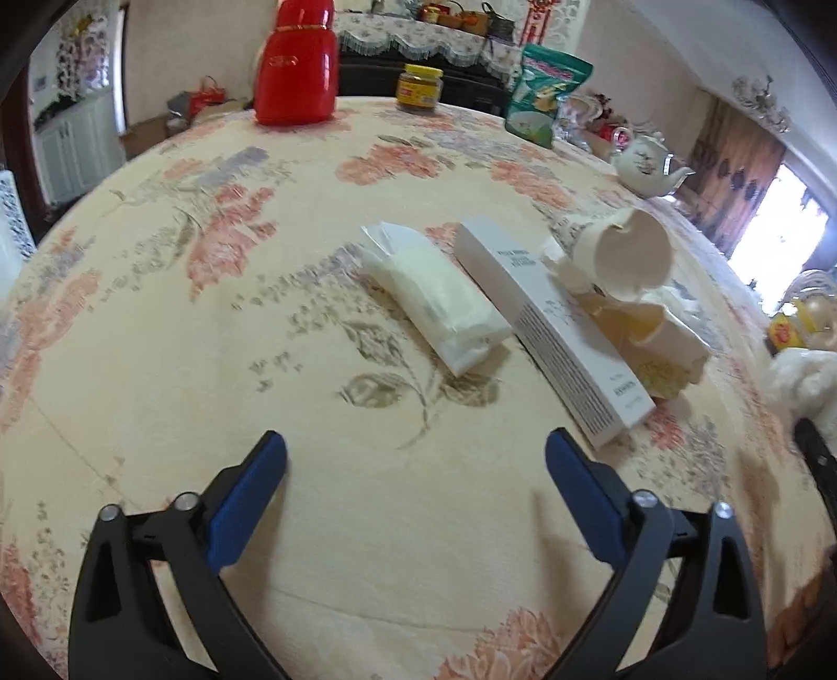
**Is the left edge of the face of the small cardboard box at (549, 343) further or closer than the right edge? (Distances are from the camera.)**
further

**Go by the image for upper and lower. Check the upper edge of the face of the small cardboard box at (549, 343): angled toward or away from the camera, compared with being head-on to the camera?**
toward

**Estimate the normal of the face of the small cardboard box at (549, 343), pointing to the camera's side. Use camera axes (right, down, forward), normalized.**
[-0.89, 0.17, -0.43]

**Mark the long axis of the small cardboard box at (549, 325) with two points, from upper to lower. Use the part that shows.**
(462, 223) and (624, 434)

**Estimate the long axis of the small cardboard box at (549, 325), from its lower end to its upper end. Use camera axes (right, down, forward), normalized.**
[-0.39, -0.75, 0.53]

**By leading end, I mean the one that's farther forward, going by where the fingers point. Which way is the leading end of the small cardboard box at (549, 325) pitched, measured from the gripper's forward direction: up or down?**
up

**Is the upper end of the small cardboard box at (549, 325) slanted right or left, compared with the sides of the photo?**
left

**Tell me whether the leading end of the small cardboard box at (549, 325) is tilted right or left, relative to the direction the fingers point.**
left

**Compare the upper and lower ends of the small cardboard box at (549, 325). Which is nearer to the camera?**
lower

